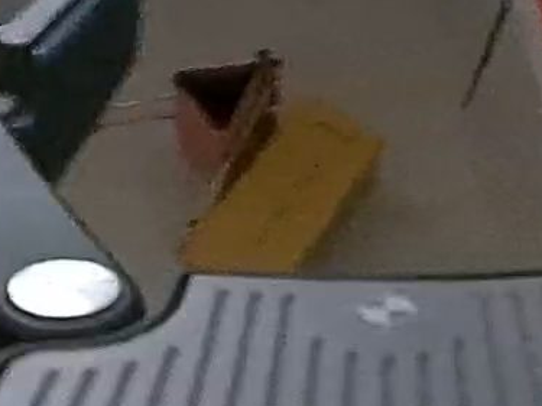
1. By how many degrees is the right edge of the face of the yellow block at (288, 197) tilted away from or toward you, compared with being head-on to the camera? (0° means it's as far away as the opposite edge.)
Away by 2 deg
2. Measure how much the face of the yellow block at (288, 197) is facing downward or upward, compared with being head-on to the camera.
Up by 22 deg
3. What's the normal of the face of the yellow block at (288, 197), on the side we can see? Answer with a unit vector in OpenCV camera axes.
[0.03, -0.37, -0.93]
